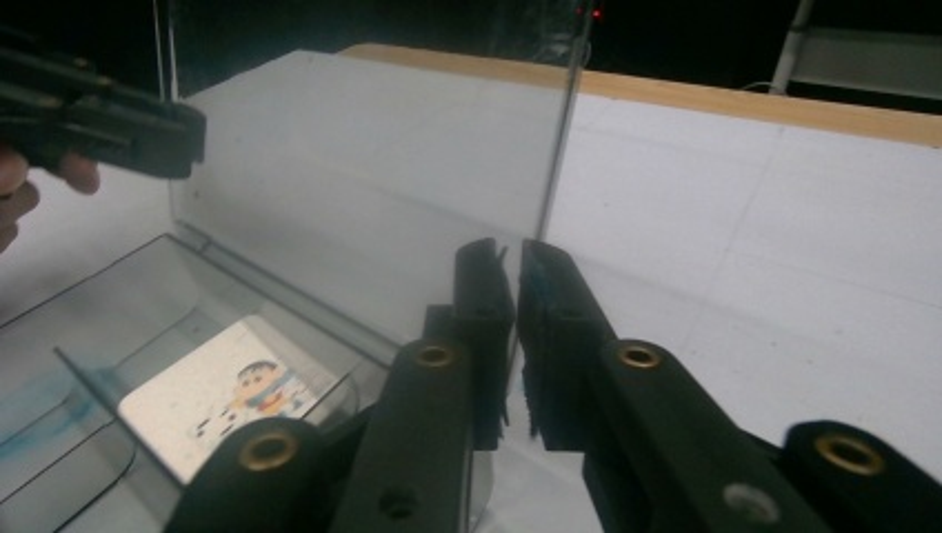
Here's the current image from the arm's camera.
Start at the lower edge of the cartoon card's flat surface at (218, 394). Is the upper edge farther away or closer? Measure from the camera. Farther away
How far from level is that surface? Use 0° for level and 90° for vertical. 11 degrees
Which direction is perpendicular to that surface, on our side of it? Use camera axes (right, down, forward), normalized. [0.09, -0.72, -0.68]
